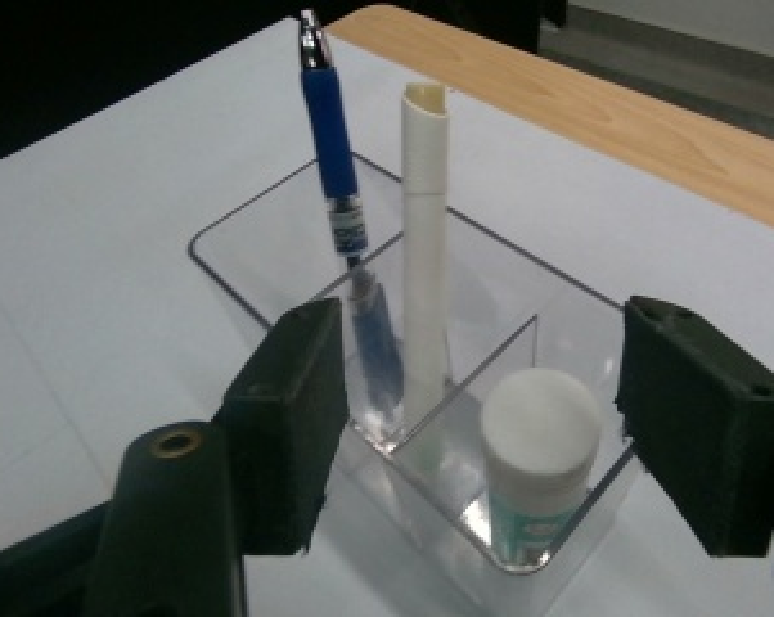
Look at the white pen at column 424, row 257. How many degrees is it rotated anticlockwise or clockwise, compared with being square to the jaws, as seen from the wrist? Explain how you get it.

Ends: lower column 425, row 422; upper column 424, row 83
Axis, upper to lower (right, down, forward): x=0.04, y=0.90, z=0.44
Fingers: x=0.07, y=-0.31, z=0.95
Result: 0°.

